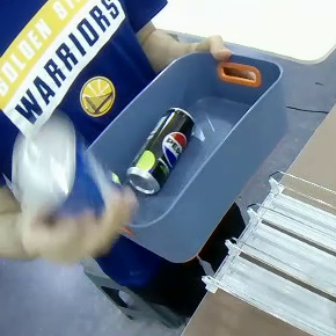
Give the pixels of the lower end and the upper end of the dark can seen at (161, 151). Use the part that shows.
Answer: (138, 191) and (186, 112)
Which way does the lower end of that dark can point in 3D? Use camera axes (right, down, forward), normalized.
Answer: [-0.47, 0.80, -0.37]
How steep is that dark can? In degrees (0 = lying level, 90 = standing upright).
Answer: 2 deg
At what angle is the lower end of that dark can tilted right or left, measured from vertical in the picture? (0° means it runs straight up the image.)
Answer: Left by 31 deg
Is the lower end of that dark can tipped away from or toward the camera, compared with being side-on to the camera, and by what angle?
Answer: Toward the camera by 23 deg
